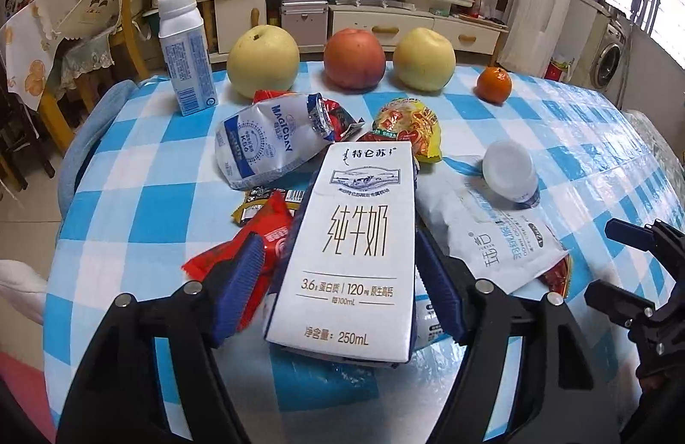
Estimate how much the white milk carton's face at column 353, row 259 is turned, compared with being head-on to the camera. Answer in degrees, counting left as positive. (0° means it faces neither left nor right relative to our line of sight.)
7
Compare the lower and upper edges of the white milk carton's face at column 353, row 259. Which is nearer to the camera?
The lower edge
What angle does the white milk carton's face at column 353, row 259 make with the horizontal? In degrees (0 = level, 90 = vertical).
14°
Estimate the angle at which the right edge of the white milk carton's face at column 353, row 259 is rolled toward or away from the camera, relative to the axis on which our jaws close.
10° toward the camera
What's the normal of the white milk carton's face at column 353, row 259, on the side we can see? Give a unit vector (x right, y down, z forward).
[-0.14, -0.61, -0.78]
